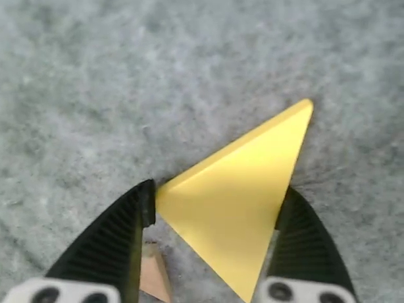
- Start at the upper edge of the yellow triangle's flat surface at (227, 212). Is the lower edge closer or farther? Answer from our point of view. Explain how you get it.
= Normal (right, down, forward): [-0.03, 0.48, -0.88]
Result: farther
